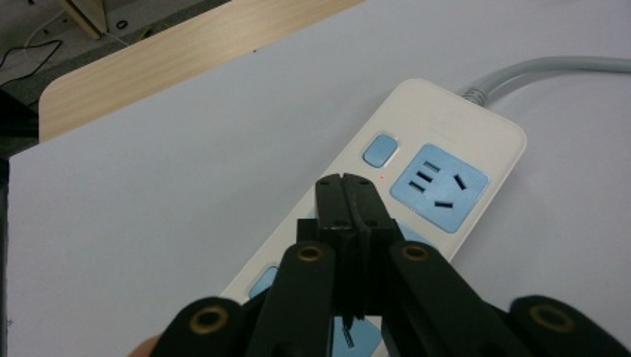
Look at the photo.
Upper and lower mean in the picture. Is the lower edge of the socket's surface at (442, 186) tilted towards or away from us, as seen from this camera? Towards us
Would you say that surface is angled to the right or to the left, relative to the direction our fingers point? To the left
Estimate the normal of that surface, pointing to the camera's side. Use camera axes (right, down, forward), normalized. x=-0.16, y=-0.41, z=-0.90
